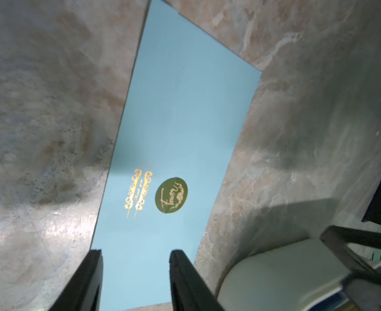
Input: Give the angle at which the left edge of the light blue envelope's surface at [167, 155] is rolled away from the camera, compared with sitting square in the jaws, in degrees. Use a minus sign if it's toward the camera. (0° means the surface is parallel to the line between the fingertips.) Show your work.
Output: Normal (right, down, forward): [0.61, 0.27, -0.74]
Line between the fingertips: [0.95, 0.00, 0.30]
Result: -21
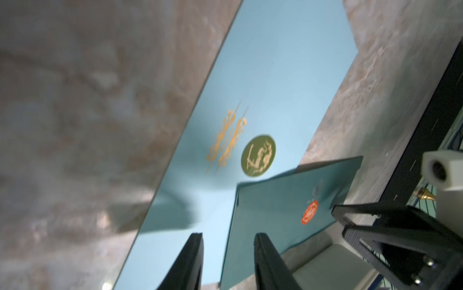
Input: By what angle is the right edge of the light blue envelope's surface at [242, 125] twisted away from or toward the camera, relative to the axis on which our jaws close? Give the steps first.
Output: Normal (right, down, forward): [0.52, 0.35, -0.78]
Line between the fingertips: [1.00, 0.00, 0.02]
Result: 30° away
